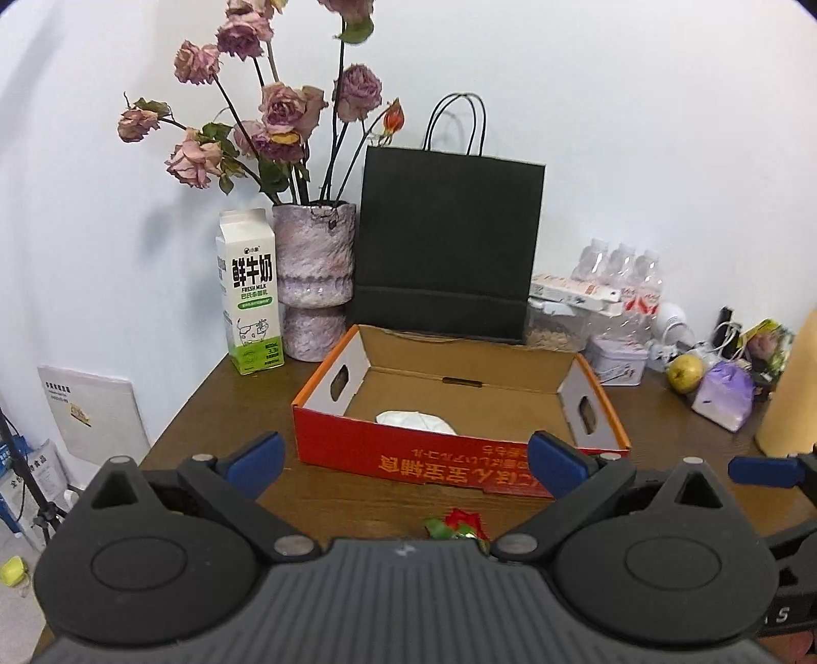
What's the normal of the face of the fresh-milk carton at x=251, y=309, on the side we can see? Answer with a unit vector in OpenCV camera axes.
(0.61, 0.32, -0.72)

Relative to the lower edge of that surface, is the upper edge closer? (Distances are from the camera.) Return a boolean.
true

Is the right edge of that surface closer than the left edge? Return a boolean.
false

